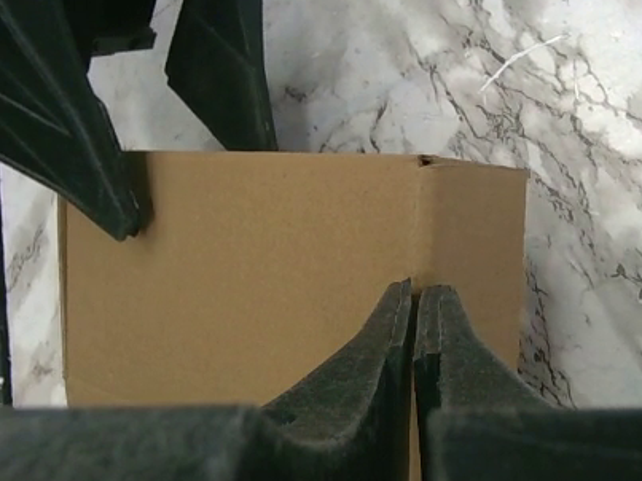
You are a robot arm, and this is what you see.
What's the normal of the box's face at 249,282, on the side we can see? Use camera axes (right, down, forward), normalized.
(-0.70, 0.05, -0.72)

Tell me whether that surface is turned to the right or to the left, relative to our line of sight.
Left.

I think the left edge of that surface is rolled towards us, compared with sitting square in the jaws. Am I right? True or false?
False.

